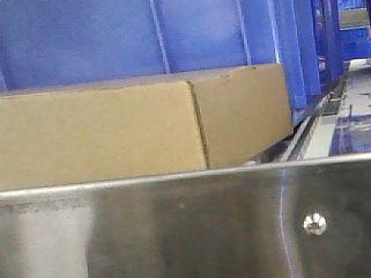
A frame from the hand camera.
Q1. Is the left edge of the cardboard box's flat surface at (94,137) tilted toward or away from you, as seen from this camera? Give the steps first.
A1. Normal (right, down, forward): [-0.41, 0.16, -0.90]
Result: Away

